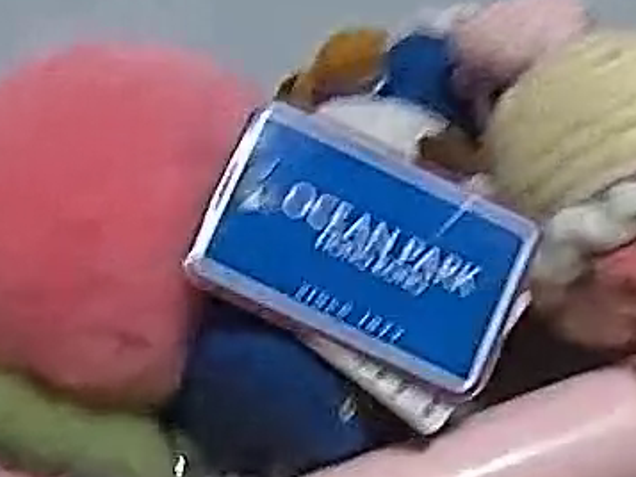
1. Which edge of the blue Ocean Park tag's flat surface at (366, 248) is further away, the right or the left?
Right.
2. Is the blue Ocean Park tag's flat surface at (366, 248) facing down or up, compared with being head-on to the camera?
Up.
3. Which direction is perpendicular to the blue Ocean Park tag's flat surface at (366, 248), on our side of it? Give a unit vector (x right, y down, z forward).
x=0.21, y=-0.25, z=-0.95
